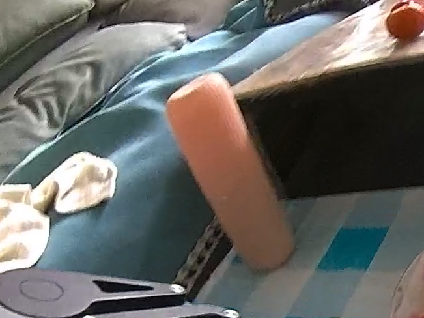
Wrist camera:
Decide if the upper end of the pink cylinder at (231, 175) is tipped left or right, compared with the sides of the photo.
left
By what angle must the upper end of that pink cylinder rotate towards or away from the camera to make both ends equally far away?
turn it 22° away from the camera
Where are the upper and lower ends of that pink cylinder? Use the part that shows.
(190, 82) and (278, 266)
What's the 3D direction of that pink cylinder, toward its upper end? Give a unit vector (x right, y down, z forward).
(-0.45, -0.84, -0.31)
